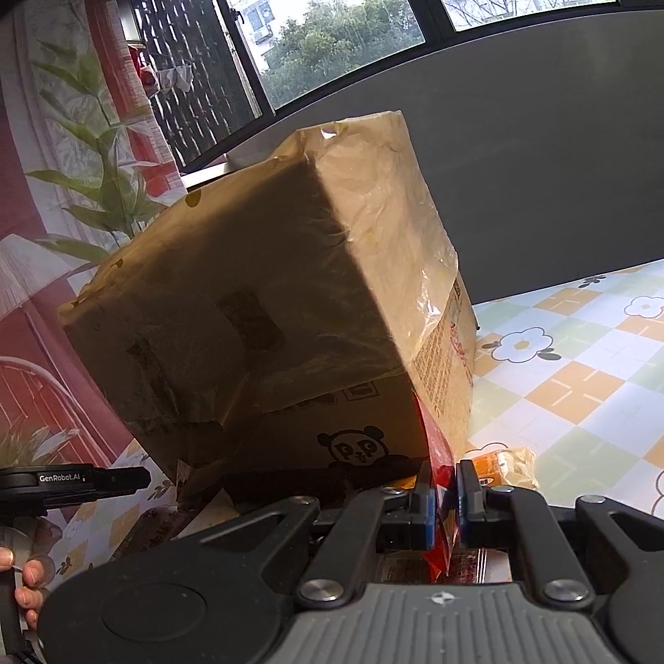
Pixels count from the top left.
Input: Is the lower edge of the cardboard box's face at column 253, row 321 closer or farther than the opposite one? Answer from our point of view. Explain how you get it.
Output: Normal (right, down, forward): [-0.34, 0.52, -0.79]
Result: Farther.
